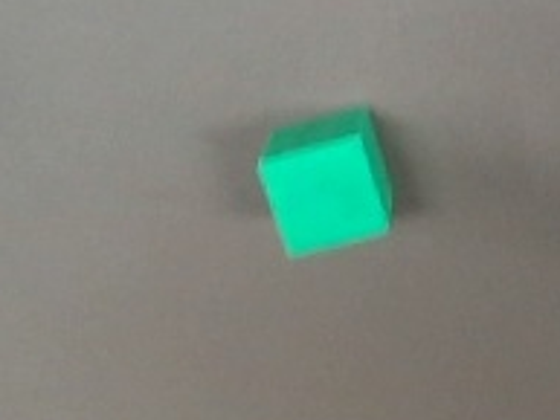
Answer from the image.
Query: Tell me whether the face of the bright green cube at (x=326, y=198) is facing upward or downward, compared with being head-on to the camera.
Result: down
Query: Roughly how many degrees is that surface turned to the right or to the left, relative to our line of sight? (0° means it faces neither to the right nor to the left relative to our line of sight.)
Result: 8 degrees left
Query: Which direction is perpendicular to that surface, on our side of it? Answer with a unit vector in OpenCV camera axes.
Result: [-0.16, 0.41, -0.90]
